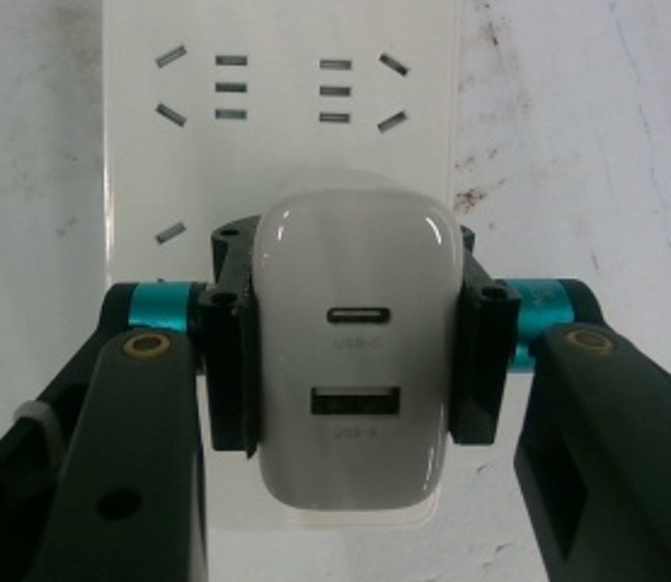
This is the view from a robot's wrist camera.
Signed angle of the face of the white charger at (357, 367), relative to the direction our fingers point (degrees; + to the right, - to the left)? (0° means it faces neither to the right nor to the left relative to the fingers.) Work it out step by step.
Normal (right, down, forward): x=0.05, y=0.25, z=-0.97
Fingers: x=-0.08, y=-0.31, z=0.95
Result: -1

